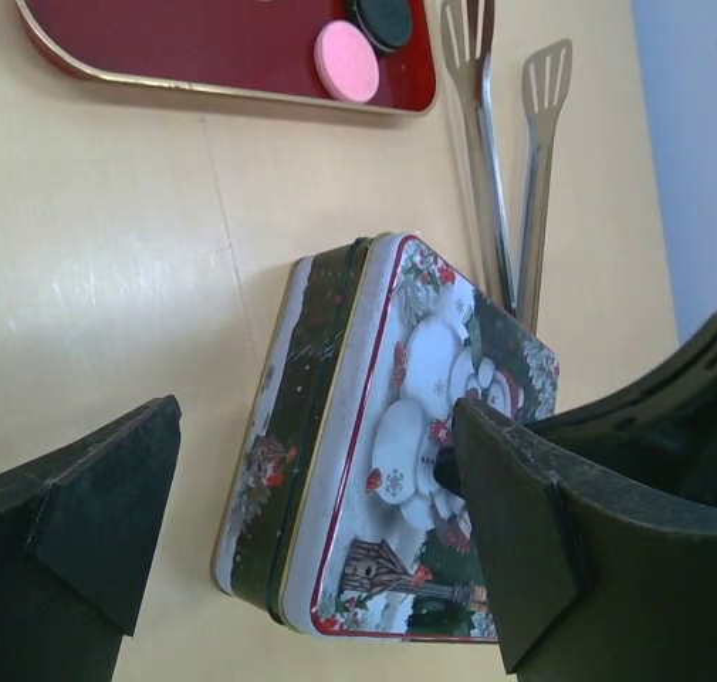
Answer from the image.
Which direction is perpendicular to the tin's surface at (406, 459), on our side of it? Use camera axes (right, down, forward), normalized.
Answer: [0.71, -0.05, -0.71]
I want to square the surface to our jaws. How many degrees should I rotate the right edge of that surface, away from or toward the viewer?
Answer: turn it toward the viewer by 43 deg
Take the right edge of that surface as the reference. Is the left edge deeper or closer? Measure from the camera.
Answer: closer
